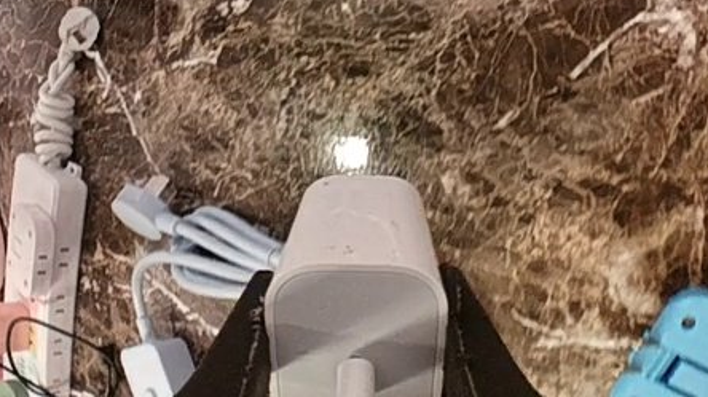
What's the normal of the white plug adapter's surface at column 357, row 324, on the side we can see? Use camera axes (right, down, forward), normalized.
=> x=0.00, y=0.36, z=-0.93
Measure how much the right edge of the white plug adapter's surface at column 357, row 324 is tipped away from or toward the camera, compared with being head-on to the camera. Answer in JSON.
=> {"direction": "none", "degrees": 0}
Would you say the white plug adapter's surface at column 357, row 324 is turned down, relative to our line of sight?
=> Yes.
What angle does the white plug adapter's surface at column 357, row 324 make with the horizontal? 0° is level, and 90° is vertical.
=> 34 deg.
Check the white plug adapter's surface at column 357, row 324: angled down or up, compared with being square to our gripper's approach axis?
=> Up.
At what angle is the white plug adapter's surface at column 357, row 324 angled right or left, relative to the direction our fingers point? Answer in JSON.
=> {"direction": "none", "degrees": 0}
